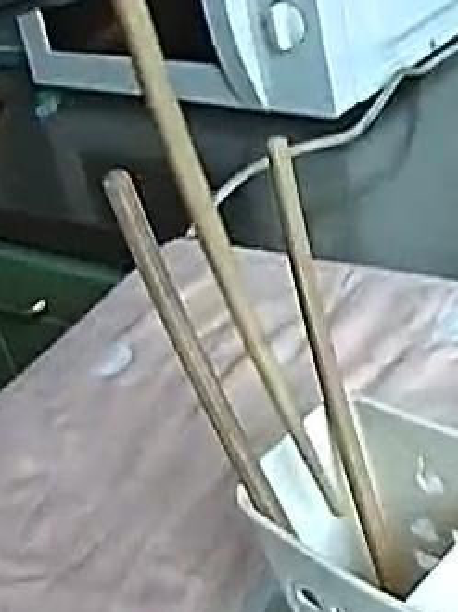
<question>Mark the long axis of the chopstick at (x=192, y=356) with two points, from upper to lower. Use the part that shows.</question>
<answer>(x=110, y=170) and (x=284, y=538)</answer>
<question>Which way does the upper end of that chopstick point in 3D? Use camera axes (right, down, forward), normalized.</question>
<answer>(-0.37, -0.81, -0.45)</answer>
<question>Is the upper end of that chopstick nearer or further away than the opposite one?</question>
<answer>Nearer.</answer>
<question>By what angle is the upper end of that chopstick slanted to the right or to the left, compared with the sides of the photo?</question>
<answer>To the left by 25°.</answer>
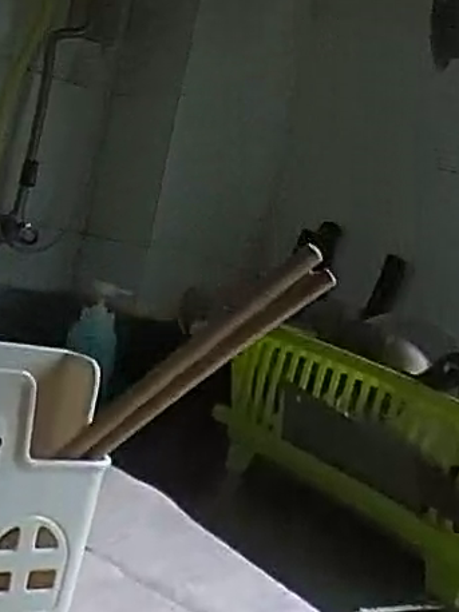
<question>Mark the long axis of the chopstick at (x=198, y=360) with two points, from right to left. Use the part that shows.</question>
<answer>(x=330, y=264) and (x=68, y=462)</answer>
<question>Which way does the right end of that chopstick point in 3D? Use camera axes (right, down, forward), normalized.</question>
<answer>(0.78, -0.62, 0.03)</answer>
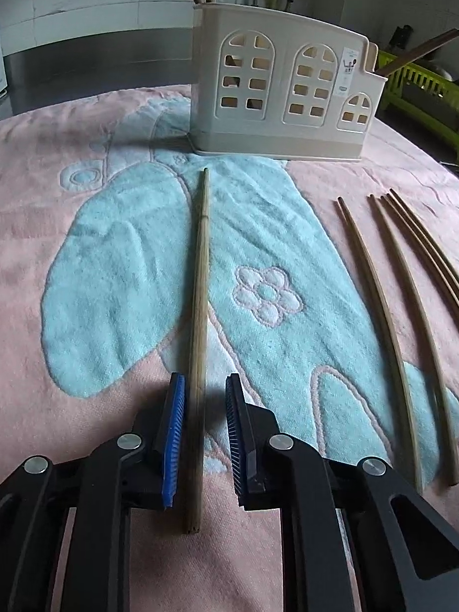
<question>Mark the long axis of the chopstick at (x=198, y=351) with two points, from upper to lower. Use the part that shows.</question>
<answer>(x=206, y=168) and (x=192, y=533)</answer>
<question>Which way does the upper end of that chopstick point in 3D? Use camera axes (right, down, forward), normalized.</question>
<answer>(-0.02, -0.82, 0.57)</answer>
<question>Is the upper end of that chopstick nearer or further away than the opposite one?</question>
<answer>Further away.</answer>
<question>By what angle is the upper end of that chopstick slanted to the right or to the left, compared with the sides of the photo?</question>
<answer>To the right by 2°.</answer>
